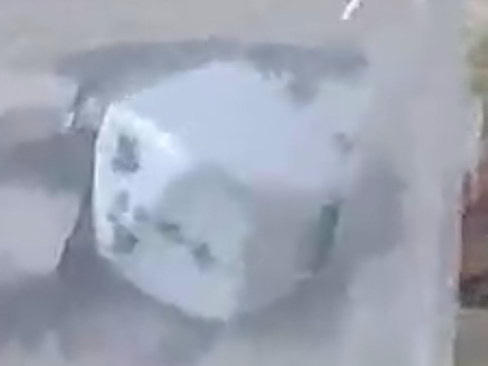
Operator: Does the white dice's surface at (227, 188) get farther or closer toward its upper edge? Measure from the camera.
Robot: Closer.
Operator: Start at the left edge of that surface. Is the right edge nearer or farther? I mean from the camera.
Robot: Nearer.
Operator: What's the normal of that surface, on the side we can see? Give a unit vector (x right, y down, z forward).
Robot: [-0.14, 0.48, -0.86]
